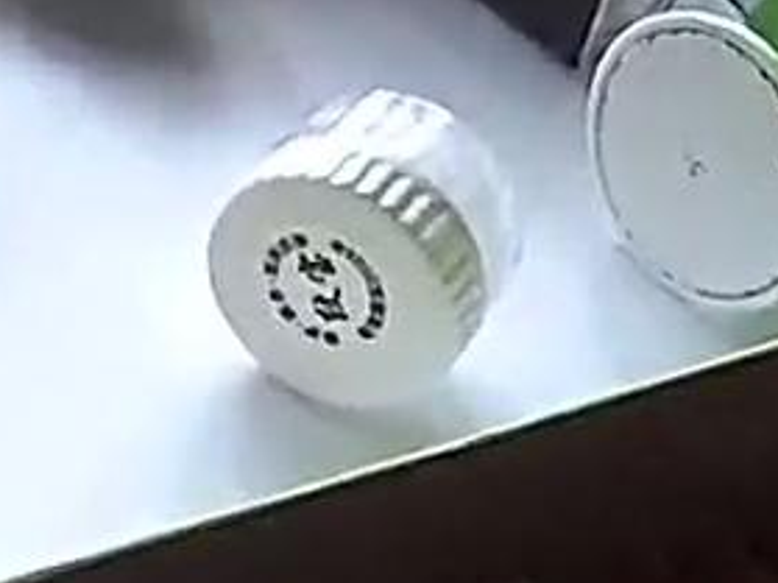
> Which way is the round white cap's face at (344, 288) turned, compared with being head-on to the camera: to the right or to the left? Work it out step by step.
Normal (right, down, forward): (-0.42, 0.51, -0.75)
Result: to the left
